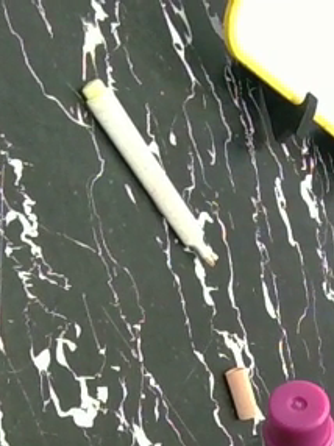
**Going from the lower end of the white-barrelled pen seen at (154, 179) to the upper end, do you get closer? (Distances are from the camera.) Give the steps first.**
Ends: upper (89, 82); lower (212, 266)
Axis, lower to upper (right, down, forward): [-0.53, -0.78, -0.34]
Result: yes

